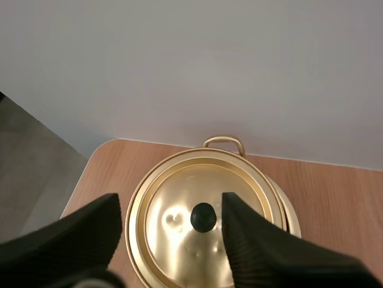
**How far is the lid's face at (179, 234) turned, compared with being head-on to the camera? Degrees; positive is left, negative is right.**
17

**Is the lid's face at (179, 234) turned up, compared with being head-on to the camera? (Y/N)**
Y

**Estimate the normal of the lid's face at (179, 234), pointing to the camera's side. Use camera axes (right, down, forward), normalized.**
(-0.25, -0.48, -0.84)

